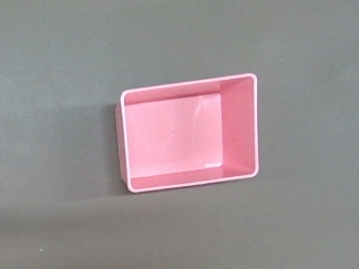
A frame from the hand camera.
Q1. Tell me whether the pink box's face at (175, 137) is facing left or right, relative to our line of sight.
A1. Right

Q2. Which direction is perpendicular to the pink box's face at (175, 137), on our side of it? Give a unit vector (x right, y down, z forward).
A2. [0.33, -0.02, -0.94]

